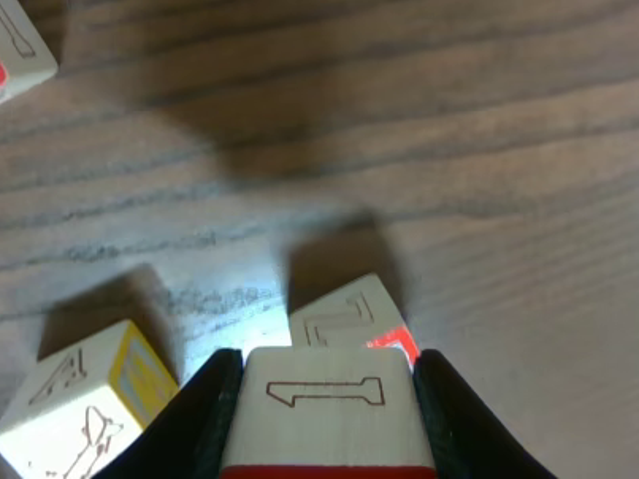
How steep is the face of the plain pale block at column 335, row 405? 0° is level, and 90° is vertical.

86 deg.

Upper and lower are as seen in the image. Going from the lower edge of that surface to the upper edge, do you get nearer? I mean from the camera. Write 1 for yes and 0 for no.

0

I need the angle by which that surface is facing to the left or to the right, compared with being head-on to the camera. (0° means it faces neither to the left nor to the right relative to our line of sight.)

To the right by 4 deg.

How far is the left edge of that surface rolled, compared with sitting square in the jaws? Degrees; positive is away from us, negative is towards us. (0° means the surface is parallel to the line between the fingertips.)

-1

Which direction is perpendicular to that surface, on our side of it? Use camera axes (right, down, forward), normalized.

x=0.03, y=-0.90, z=-0.43

